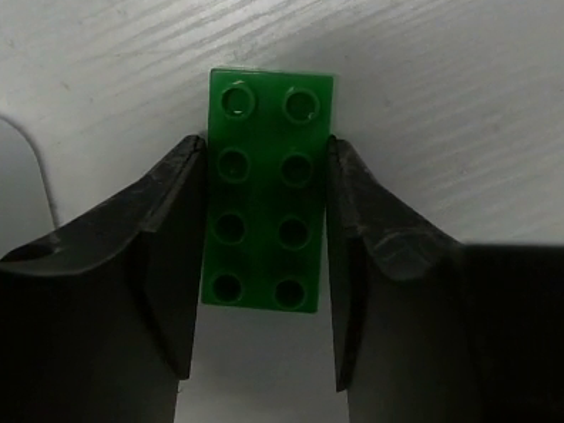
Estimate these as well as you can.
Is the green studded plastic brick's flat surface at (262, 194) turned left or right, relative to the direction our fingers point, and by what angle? Left by 2°
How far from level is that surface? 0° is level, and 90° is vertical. 1°
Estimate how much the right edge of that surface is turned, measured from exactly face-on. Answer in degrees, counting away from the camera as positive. -4
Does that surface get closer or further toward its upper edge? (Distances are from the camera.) Closer
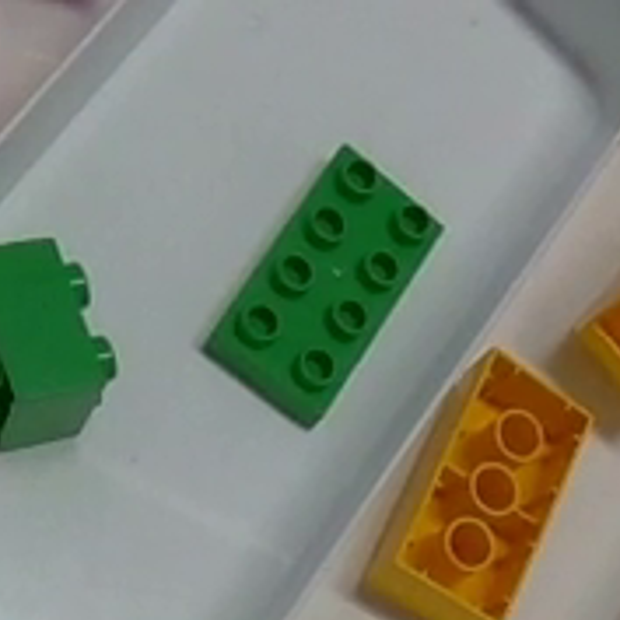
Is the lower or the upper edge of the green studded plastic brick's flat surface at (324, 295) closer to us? The lower edge
